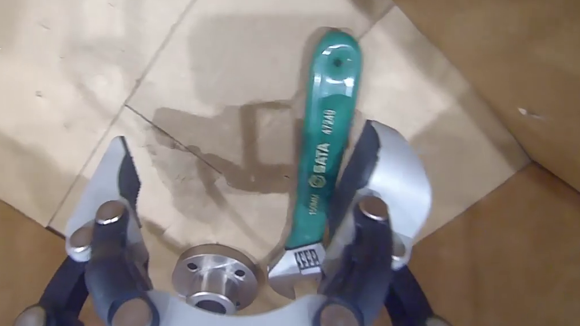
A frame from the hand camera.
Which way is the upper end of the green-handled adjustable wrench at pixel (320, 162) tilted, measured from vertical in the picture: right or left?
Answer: Right
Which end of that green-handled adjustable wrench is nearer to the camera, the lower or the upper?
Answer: The upper end
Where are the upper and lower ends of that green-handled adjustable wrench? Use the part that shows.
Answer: (342, 30) and (294, 299)
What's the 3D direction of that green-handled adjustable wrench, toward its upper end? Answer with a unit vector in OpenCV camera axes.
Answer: x=0.11, y=-0.87, z=-0.49
